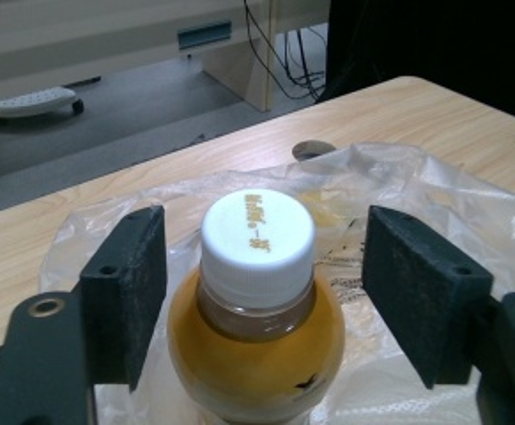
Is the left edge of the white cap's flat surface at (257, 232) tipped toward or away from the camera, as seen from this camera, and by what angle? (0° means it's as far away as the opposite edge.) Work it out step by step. Normal (right, down, forward): [0.02, -0.72, -0.69]
Result: 2° toward
